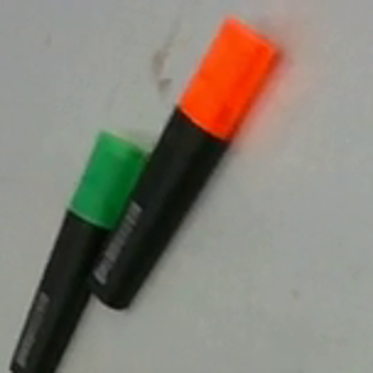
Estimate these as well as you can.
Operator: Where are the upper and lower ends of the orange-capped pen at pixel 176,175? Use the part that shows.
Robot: 256,32 and 104,302
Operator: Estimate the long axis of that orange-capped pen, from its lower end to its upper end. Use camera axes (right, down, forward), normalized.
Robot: (0.50, -0.85, -0.19)
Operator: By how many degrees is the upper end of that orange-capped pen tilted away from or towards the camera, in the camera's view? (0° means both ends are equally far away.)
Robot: 11 degrees towards the camera
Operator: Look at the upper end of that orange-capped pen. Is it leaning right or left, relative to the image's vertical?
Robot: right
